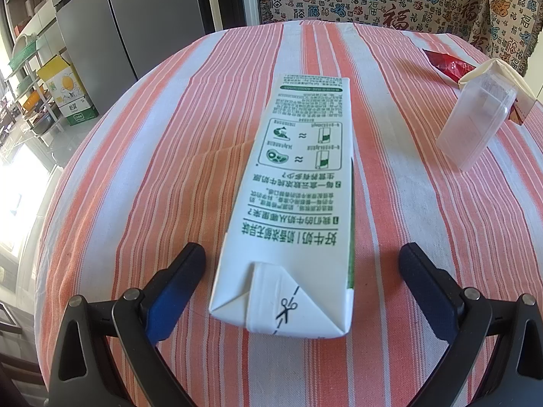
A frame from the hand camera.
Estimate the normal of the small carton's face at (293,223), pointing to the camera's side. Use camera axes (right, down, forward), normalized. x=-0.12, y=-0.43, z=-0.89
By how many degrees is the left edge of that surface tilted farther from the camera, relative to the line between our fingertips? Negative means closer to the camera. 2
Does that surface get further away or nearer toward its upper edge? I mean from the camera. Further away.
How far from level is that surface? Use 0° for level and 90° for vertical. 3 deg.
